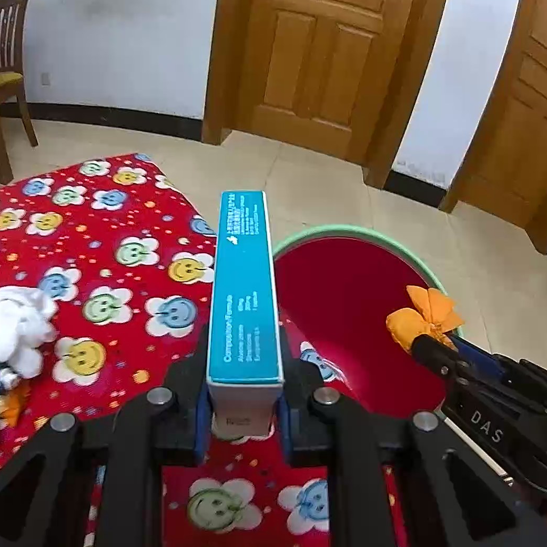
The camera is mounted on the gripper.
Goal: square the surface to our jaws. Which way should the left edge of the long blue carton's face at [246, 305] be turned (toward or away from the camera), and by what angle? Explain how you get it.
Normal (right, down, forward): [0.03, -0.68, -0.73]
Line between the fingertips: [1.00, 0.00, 0.09]
Result: Turn it 2° toward the camera
